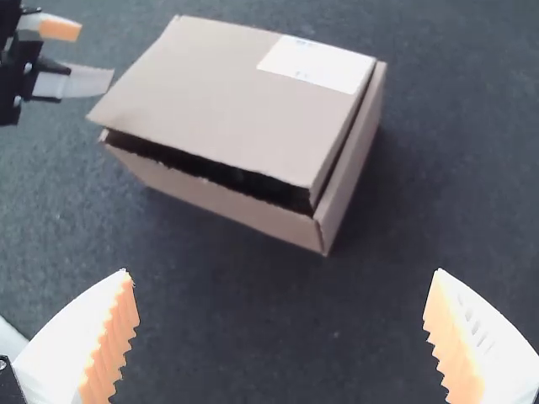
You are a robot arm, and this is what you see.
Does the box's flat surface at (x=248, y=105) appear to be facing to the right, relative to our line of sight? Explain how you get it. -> Normal (right, down, forward): x=-0.10, y=-0.48, z=-0.87
Result: No.
